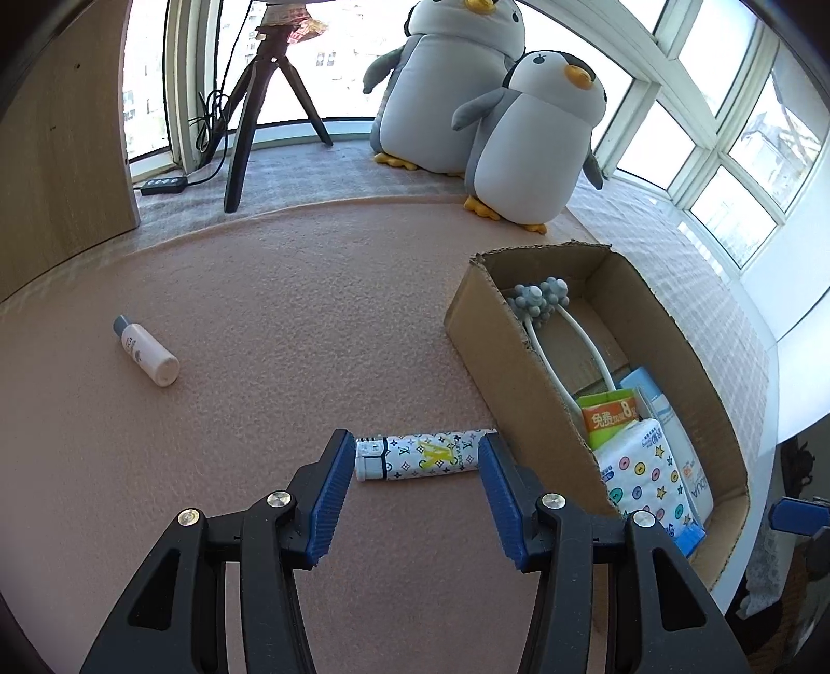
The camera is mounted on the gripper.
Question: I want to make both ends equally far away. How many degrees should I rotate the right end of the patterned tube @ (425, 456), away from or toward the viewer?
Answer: turn it toward the viewer by 17°

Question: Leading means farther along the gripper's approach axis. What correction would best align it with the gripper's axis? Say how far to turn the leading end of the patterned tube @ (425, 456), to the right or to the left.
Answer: turn it left by 74°

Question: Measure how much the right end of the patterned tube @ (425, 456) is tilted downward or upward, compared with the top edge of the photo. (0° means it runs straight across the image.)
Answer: up by 8°

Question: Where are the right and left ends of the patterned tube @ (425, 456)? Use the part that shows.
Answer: (496, 443) and (353, 464)

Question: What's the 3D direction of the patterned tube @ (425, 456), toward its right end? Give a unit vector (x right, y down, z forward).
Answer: x=0.96, y=-0.04, z=0.28

